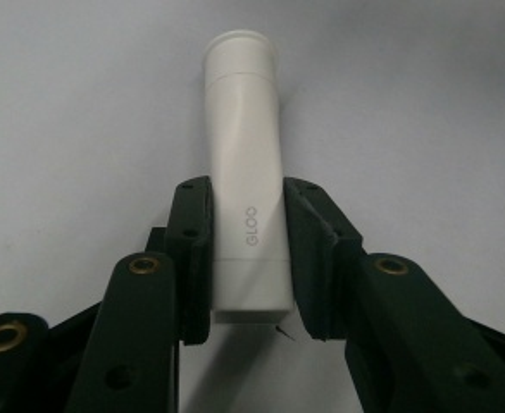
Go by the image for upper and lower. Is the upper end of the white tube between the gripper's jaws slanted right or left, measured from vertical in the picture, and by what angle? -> 4° left.
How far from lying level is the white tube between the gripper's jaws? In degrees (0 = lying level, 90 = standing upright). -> 11°.
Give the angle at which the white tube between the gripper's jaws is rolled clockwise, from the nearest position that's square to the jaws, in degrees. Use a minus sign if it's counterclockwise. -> -2
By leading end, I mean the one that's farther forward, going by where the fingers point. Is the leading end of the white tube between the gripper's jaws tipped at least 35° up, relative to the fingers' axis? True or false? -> True.
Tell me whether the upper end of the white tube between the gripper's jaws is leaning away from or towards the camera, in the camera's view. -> Away.
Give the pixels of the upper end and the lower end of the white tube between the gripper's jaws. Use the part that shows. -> column 237, row 31 and column 255, row 323
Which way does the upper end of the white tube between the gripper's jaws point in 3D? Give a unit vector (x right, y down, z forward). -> x=-0.06, y=-0.95, z=0.32
